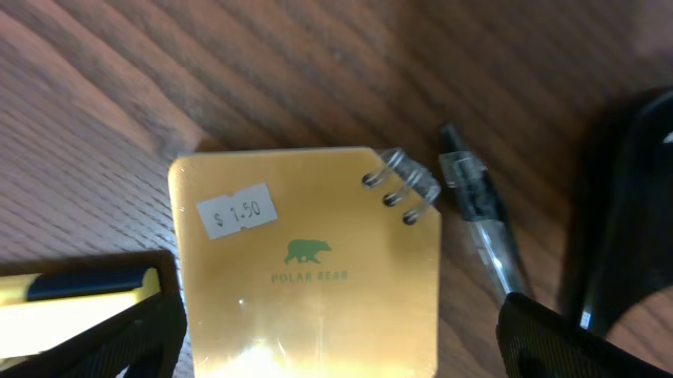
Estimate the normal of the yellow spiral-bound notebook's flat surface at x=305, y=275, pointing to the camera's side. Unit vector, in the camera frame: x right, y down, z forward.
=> [0.04, 0.19, -0.98]
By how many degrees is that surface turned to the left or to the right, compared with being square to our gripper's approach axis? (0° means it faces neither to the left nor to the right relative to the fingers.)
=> Right by 3°.
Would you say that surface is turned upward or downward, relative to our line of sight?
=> Down.
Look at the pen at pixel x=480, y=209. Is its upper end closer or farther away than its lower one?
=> Closer.
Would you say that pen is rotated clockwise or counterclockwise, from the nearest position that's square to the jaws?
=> CCW.
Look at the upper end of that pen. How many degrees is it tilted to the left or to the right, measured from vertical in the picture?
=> Left by 24°.
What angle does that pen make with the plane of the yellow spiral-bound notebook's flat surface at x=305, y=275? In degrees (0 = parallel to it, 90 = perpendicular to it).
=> 0°.
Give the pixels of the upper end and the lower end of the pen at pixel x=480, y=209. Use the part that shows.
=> x=443, y=126 and x=519, y=300
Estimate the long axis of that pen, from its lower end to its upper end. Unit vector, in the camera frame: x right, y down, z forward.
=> [-0.46, -0.87, -0.19]
